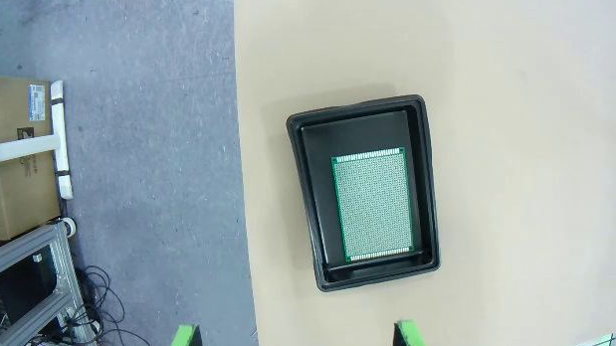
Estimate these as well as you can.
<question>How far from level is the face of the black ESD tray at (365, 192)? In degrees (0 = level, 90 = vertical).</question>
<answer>1 deg</answer>
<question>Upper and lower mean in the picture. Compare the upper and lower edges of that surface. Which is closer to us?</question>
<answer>The upper edge</answer>
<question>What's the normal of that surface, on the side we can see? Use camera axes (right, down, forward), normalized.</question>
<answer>[0.01, 0.16, -0.99]</answer>
